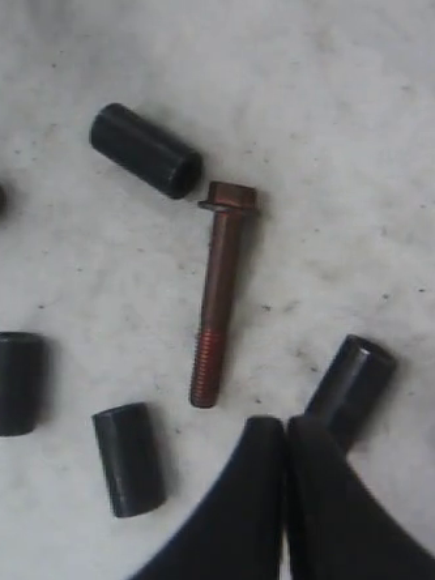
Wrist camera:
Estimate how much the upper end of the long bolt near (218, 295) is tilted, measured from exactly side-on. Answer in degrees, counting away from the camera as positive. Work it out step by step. Ends: upper (234, 184); lower (202, 408)
Axis, lower to upper (right, down, forward): [0.14, -0.97, -0.18]
Result: -11
